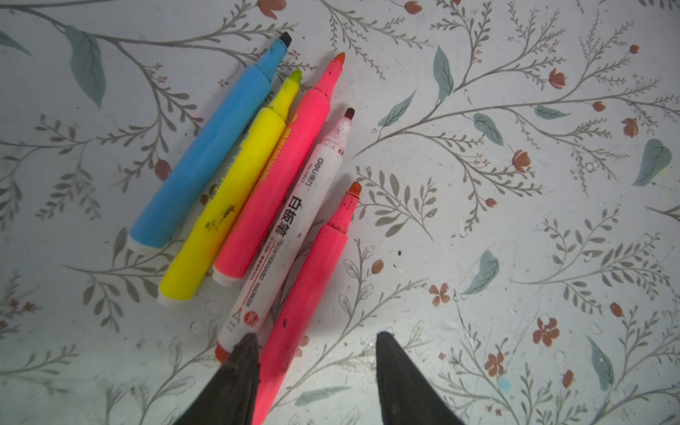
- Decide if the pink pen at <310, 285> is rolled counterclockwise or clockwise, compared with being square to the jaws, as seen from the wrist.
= Clockwise.
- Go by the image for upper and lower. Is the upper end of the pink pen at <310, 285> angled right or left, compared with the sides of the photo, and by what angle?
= Right by 25°.
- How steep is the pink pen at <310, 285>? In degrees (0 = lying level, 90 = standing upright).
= 2°.
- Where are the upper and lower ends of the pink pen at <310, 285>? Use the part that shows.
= <358, 183> and <246, 420>
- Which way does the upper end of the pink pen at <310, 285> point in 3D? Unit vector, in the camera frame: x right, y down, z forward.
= x=0.44, y=-0.89, z=0.14
